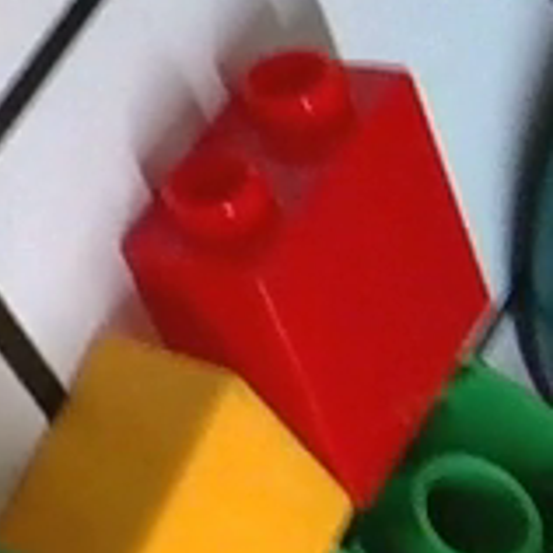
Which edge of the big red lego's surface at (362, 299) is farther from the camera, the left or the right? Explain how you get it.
Normal (right, down, forward): x=0.84, y=0.20, z=-0.51
Result: The right edge.
